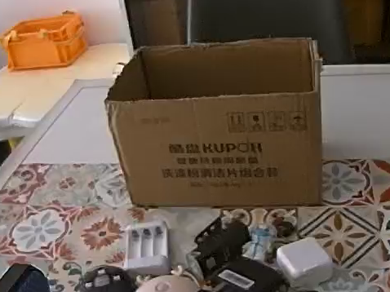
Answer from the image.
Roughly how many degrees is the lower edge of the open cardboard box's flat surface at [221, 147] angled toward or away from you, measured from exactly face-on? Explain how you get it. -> Normal (right, down, forward): x=-0.18, y=0.58, z=-0.80
Result: 36° away from me
